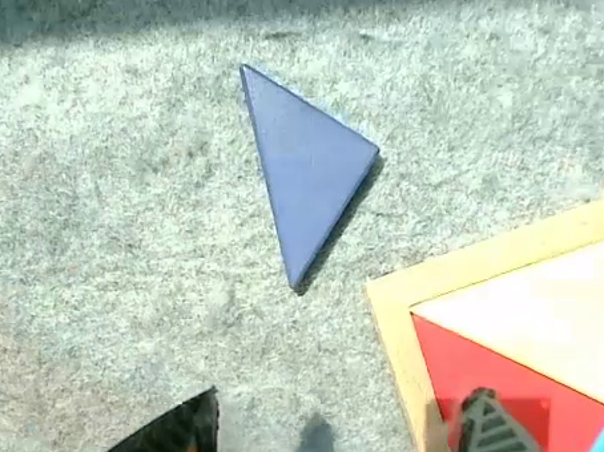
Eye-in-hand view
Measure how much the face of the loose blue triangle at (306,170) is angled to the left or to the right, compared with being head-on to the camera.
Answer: right by 4 degrees
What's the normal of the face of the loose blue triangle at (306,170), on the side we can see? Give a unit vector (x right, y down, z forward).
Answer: [0.06, 0.02, -1.00]
